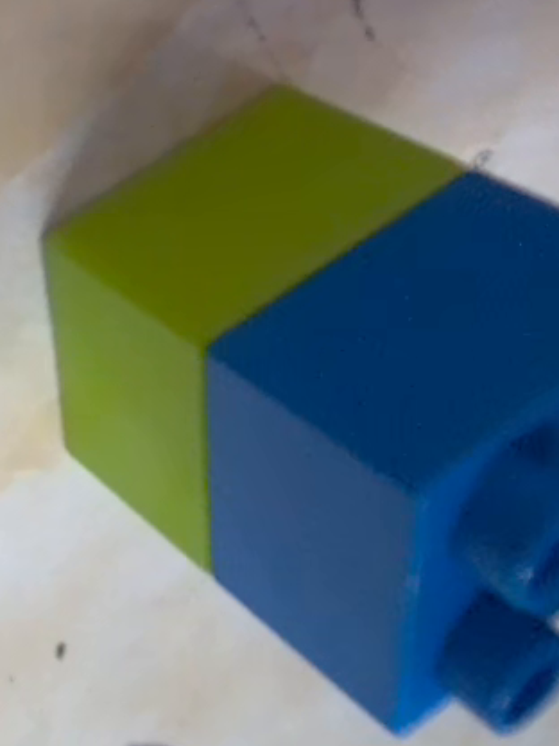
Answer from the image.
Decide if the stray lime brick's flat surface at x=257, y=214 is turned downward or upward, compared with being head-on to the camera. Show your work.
Normal (right, down, forward): (0.04, -0.65, -0.75)
Result: Up.
